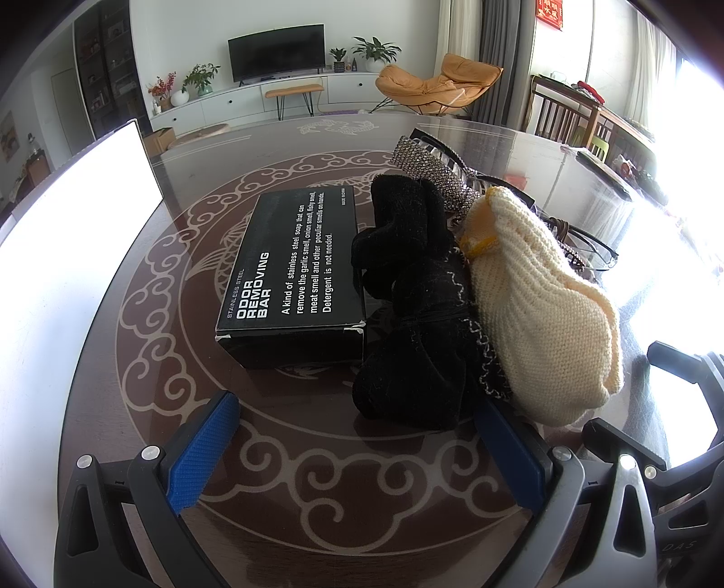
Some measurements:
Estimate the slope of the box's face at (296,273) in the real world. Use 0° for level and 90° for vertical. 2°.
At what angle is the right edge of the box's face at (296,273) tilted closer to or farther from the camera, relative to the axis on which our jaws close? Closer by 2°.
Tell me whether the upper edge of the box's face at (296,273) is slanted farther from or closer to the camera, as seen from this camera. Farther.
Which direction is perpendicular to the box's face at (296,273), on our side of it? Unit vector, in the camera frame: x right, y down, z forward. (0.00, -0.62, -0.78)
